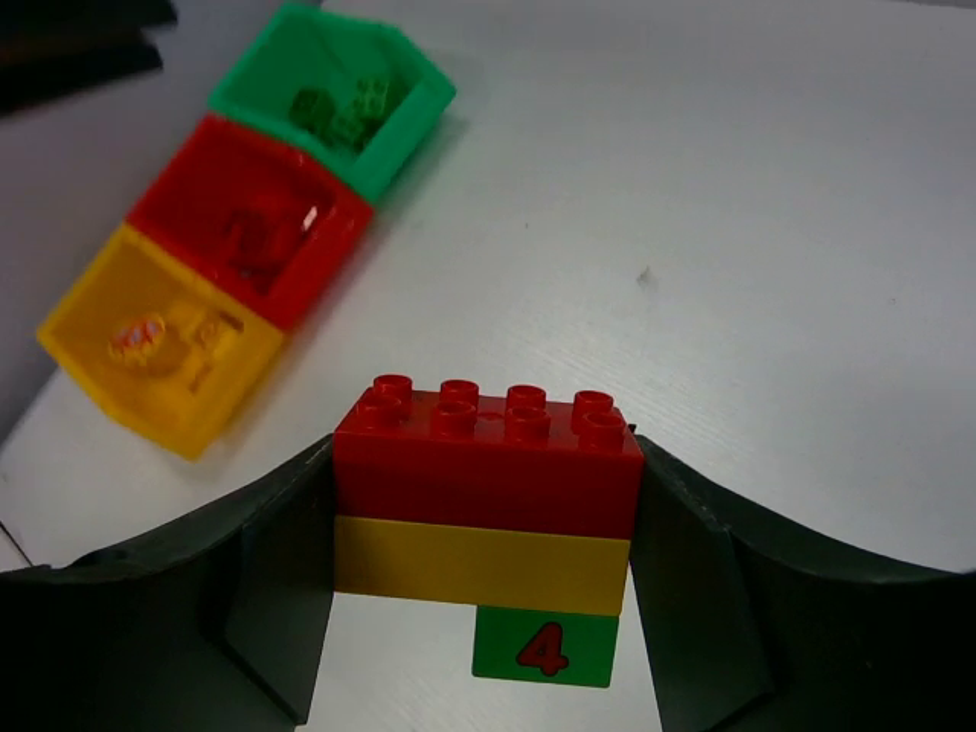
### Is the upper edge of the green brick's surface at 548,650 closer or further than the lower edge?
closer

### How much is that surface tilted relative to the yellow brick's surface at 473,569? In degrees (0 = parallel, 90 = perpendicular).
1 deg

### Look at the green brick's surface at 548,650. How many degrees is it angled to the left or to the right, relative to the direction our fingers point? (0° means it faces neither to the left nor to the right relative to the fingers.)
left by 5 deg

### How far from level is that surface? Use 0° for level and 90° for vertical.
36 deg

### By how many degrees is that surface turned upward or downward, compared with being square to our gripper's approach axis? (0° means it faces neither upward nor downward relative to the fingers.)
up by 36 deg

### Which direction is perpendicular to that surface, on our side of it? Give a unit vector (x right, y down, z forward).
x=-0.08, y=0.22, z=-0.97

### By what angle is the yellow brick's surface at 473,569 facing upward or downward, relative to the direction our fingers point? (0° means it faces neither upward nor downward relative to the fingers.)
up by 37 deg

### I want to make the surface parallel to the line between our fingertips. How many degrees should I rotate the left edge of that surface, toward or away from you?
turn it toward me by 5 deg

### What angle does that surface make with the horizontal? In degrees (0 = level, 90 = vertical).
35 deg

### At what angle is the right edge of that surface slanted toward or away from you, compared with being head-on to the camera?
toward by 7 deg

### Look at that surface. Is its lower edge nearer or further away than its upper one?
further away

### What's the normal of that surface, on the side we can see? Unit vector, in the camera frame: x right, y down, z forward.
x=-0.09, y=0.21, z=-0.97

